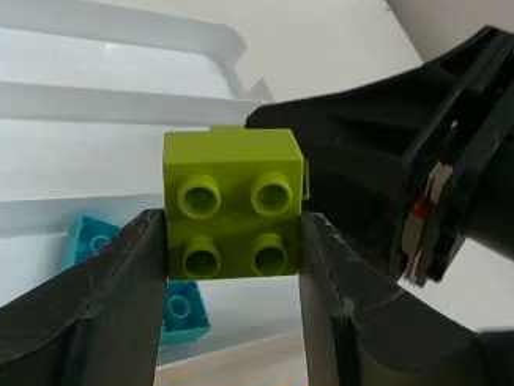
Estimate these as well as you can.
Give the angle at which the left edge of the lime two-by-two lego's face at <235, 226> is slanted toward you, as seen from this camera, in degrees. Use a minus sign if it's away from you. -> 3
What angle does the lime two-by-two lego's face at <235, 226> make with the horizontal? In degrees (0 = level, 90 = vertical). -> 67°
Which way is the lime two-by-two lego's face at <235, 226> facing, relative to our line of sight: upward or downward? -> downward
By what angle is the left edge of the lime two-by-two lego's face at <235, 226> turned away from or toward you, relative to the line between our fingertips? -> 5° toward me
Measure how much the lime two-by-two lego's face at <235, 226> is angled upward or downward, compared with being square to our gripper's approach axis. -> 29° upward
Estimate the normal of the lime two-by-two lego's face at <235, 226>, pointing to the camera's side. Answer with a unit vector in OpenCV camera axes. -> x=0.08, y=0.42, z=-0.90
